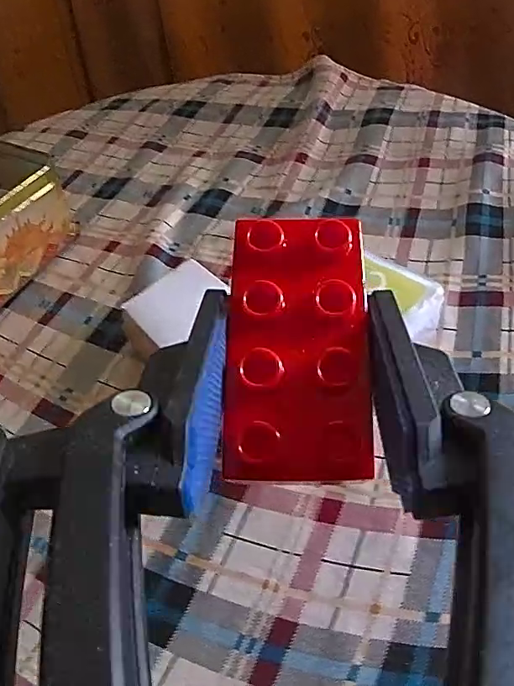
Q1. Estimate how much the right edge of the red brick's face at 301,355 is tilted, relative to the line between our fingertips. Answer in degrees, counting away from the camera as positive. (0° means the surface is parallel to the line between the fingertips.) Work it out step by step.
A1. Normal (right, down, forward): [-0.08, -0.25, -0.96]
Line between the fingertips: [1.00, 0.01, -0.07]
Result: -1

